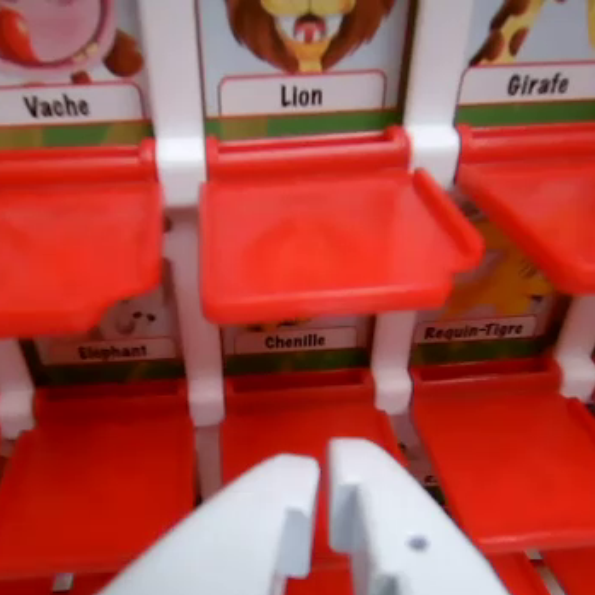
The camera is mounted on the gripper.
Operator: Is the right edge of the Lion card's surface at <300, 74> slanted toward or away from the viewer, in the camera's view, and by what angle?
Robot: away by 7 deg
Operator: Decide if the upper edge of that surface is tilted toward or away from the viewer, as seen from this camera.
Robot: toward
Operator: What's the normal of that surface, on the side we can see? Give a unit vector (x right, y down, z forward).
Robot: x=0.11, y=0.54, z=-0.83
